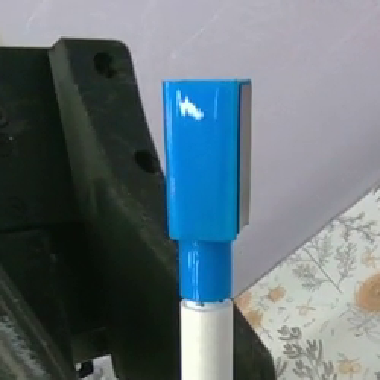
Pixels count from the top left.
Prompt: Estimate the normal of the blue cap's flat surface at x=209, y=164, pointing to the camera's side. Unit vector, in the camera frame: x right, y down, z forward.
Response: (-0.11, 0.16, -0.98)

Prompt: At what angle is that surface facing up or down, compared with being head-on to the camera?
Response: 7 degrees down

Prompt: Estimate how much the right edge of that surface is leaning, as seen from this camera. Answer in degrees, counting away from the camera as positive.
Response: -5

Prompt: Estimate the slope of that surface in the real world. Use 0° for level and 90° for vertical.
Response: 65 degrees

